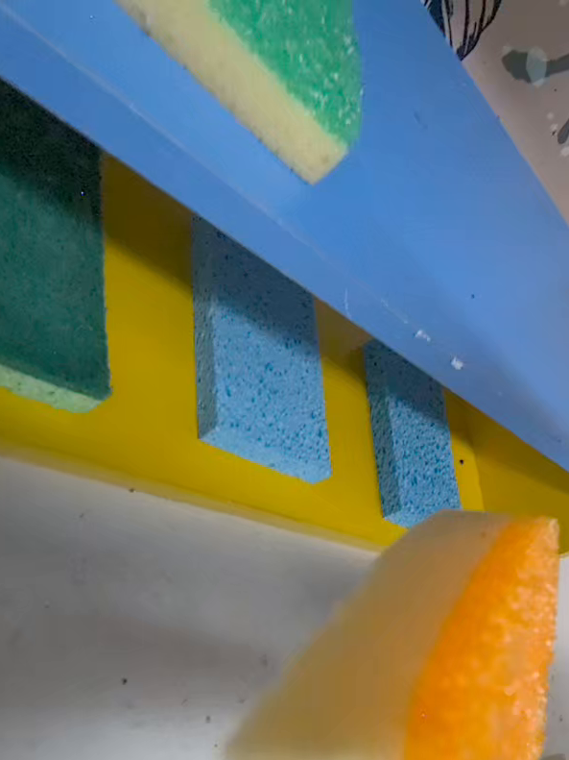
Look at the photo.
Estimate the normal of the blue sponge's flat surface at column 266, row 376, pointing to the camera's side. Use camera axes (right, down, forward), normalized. [0.70, -0.41, -0.58]
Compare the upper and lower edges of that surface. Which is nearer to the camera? The lower edge.
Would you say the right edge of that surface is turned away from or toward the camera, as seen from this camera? Away from the camera.
